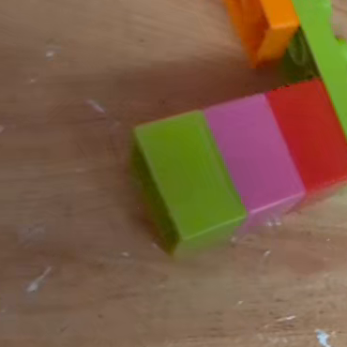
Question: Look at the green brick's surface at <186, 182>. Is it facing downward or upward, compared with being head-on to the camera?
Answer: Upward

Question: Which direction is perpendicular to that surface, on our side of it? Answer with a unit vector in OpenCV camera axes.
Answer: [0.09, -0.26, -0.96]

